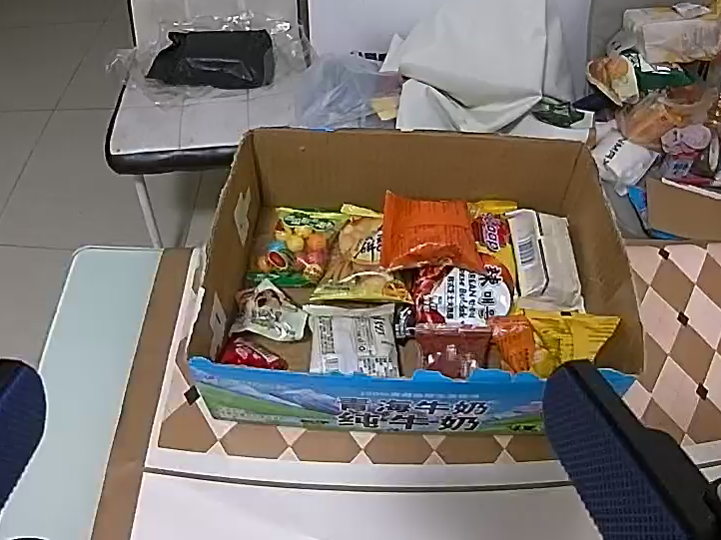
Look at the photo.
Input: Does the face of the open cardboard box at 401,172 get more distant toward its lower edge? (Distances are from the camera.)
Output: Yes.
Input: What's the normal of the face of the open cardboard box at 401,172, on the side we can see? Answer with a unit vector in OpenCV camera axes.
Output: x=-0.04, y=0.75, z=-0.66
